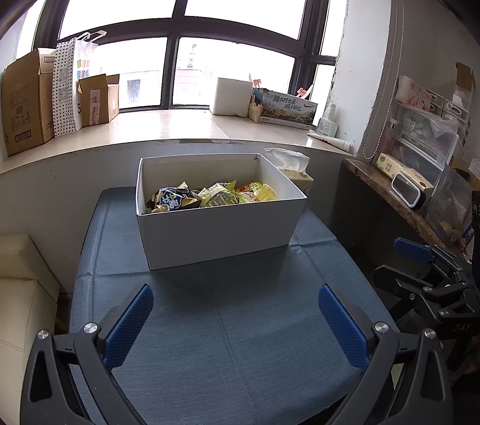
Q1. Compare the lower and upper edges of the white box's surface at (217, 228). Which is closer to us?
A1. upper

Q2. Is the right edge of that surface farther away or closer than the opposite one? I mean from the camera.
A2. farther away

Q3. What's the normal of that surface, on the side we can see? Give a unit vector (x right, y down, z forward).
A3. (0.37, 0.60, -0.71)

